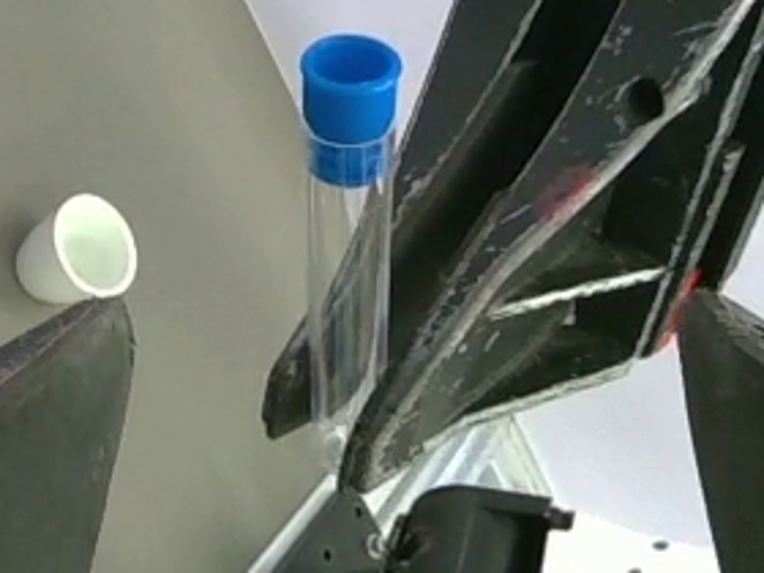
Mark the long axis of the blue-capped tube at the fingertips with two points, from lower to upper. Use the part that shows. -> (340, 468) and (353, 36)
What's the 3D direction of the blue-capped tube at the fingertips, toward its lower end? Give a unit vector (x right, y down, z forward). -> (-0.04, 0.72, 0.70)
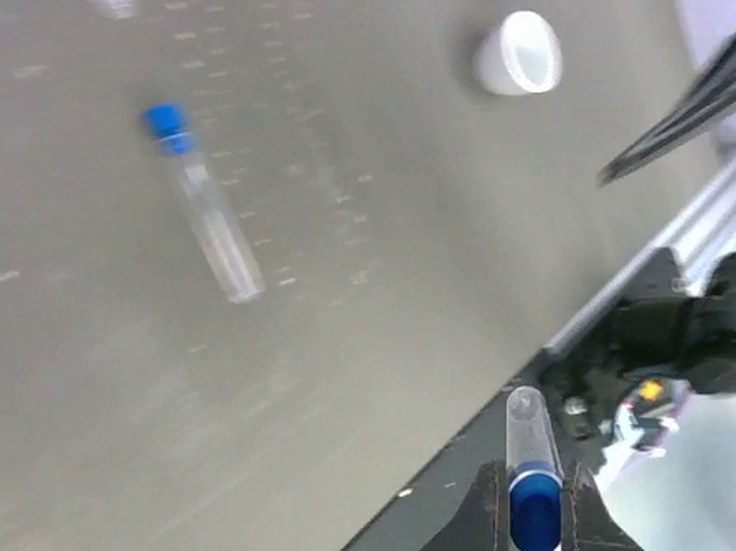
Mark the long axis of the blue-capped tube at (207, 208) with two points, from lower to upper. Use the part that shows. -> (250, 299) and (158, 105)
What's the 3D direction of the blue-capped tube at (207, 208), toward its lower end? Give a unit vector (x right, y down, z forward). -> (0.34, 0.93, 0.15)
